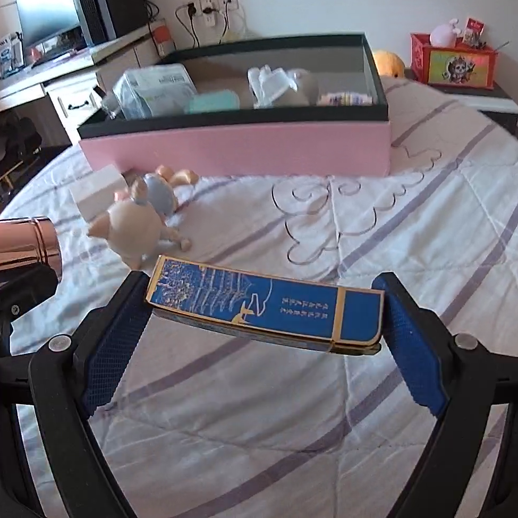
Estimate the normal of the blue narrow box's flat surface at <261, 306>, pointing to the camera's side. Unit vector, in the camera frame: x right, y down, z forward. [-0.07, -0.47, -0.88]
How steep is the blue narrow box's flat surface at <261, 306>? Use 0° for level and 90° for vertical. 13°.
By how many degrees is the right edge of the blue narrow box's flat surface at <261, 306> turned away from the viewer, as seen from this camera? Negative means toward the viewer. -4
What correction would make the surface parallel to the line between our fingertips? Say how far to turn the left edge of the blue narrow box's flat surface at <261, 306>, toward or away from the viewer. Turn it 4° toward the viewer.
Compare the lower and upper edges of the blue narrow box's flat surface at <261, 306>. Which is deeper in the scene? The upper edge.
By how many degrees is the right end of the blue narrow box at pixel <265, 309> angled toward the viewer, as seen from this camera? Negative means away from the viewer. 8
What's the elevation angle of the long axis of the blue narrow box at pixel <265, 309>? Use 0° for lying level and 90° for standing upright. 8°.
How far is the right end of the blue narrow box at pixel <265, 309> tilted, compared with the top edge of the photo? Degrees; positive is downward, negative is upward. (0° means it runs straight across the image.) 11
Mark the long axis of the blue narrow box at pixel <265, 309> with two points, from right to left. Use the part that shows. <384, 326> and <149, 281>
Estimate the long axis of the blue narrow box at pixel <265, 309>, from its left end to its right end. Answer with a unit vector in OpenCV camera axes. [0.97, 0.17, -0.17]
